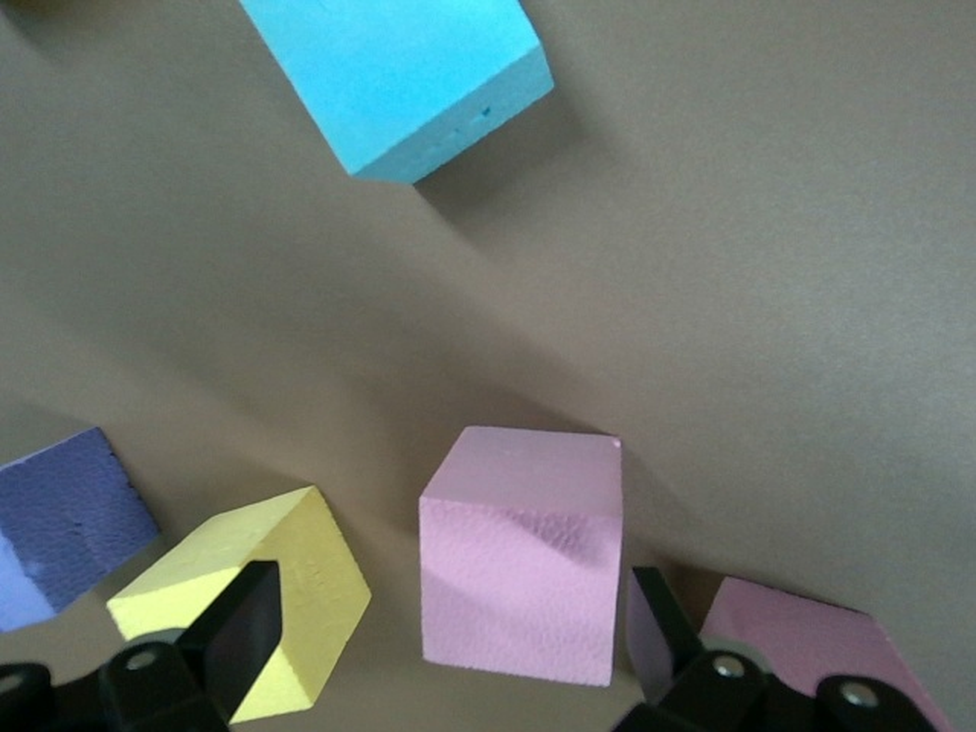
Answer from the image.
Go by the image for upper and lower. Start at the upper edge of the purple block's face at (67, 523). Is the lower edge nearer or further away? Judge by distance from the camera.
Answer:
Nearer.
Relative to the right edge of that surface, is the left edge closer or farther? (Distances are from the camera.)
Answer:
Closer.
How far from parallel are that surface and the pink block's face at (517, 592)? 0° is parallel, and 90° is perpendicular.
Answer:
90°.
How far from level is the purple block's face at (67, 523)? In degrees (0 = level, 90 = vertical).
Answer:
90°.
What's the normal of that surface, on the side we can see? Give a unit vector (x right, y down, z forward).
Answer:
[0.90, -0.35, -0.26]
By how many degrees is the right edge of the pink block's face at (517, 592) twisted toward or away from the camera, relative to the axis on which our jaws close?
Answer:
10° toward.
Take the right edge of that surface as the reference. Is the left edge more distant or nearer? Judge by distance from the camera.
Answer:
More distant.
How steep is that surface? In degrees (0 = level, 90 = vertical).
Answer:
1°.
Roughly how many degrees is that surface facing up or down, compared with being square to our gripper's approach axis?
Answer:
10° down.
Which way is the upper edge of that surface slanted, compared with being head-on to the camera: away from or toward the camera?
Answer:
Toward.
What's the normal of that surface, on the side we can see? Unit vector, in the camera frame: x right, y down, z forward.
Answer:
[-0.18, 0.25, -0.95]
